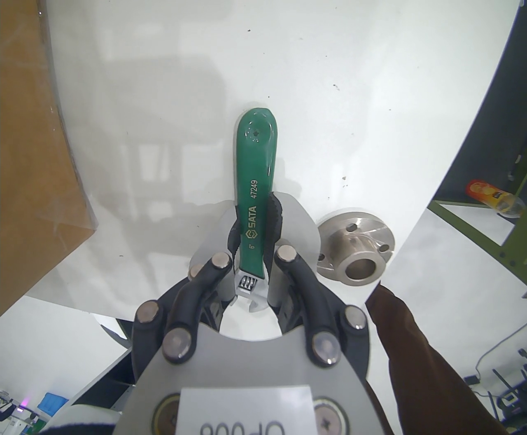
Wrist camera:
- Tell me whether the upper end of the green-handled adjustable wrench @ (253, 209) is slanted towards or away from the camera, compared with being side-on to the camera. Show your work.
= Ends: upper (257, 108); lower (248, 310)
Axis, lower to upper (right, down, forward): x=0.06, y=-0.89, z=-0.46
Result: towards the camera
